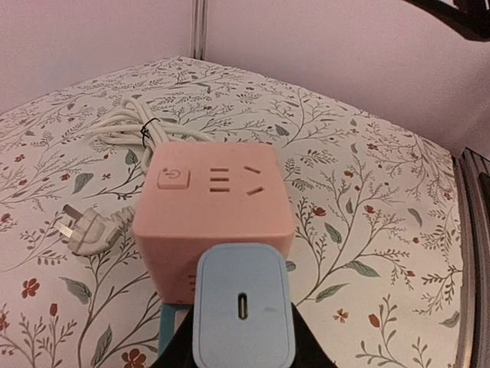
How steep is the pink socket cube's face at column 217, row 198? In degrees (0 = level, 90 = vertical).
4°.
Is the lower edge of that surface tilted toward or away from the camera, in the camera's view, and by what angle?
44° toward.
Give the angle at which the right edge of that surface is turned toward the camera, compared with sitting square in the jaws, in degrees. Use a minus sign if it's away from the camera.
-4
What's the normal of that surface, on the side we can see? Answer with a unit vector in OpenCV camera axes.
x=0.07, y=-0.73, z=-0.68
